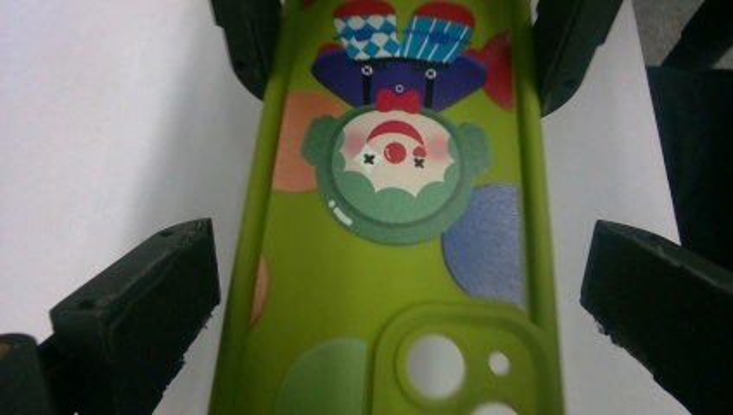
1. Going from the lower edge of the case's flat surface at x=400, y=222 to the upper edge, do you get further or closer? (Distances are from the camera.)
Further
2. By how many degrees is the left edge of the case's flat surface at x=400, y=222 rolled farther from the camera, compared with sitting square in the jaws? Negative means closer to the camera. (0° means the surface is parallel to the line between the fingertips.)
1
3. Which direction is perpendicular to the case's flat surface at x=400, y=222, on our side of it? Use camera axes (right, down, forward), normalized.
x=-0.01, y=-0.30, z=-0.95
